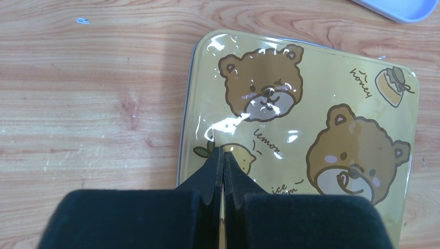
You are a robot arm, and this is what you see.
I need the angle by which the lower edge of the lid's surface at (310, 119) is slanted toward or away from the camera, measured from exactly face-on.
3° away

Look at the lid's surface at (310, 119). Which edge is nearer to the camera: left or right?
left

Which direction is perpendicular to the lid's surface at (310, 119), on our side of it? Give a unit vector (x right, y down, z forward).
[0.14, 0.06, -0.99]

